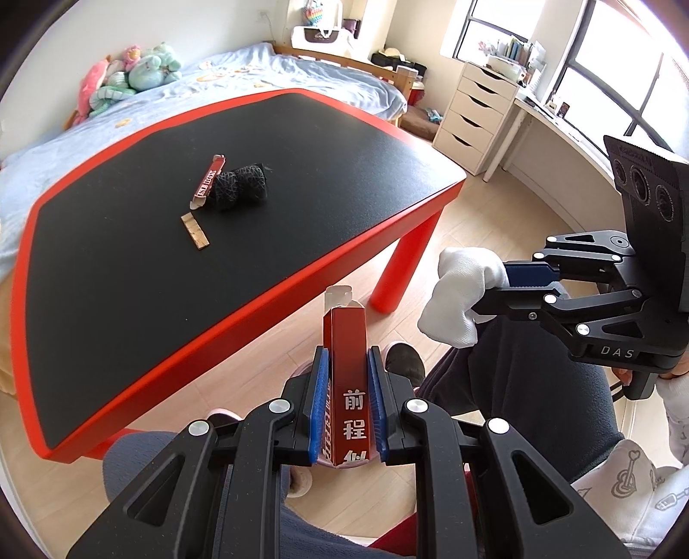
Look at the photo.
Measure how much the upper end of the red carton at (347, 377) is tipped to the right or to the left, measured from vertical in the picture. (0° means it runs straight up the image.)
Left by 3°.

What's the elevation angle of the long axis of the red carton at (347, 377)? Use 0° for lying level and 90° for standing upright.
4°.

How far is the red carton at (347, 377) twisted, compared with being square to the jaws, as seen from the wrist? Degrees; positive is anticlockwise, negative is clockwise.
4

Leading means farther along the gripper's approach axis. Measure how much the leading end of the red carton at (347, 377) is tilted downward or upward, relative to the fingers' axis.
Up by 47°.

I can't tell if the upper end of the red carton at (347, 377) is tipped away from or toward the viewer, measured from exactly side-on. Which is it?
Away.

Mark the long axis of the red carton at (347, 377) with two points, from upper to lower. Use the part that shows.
(343, 285) and (352, 467)

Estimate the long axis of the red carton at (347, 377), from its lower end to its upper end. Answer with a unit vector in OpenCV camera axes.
x=-0.04, y=-0.86, z=0.51

